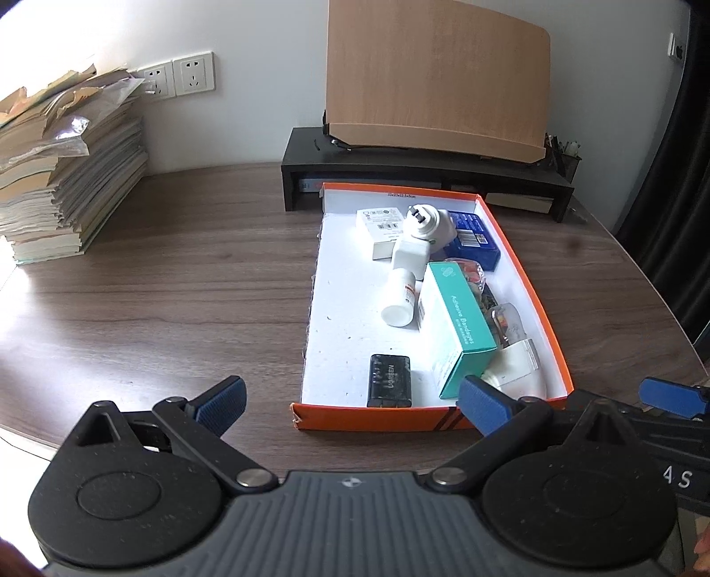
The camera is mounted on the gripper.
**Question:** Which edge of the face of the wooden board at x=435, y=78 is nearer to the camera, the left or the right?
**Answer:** left

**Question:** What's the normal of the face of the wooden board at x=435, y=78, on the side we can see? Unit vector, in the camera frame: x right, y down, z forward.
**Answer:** (0.08, 0.48, -0.88)

